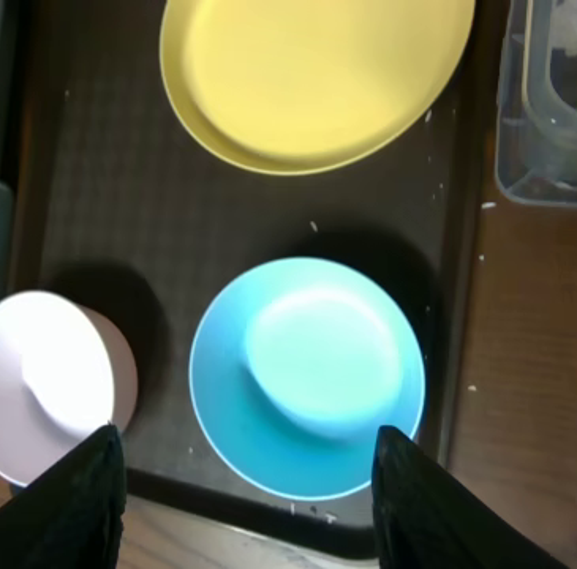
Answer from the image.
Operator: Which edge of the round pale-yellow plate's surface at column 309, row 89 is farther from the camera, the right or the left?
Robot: left
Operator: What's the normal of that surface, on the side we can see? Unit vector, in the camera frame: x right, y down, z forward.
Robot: (-0.26, -0.06, -0.96)
